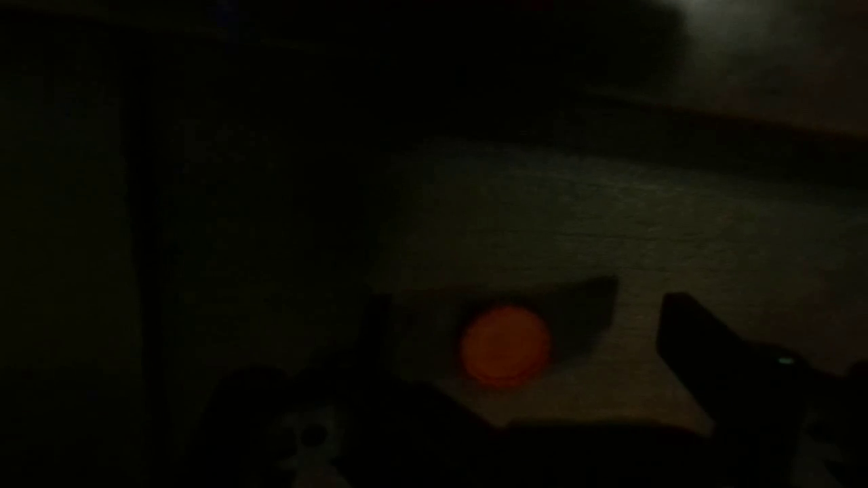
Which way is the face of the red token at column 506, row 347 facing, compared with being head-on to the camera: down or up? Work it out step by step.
Normal (right, down, forward): (0.08, 0.29, -0.96)
Result: down

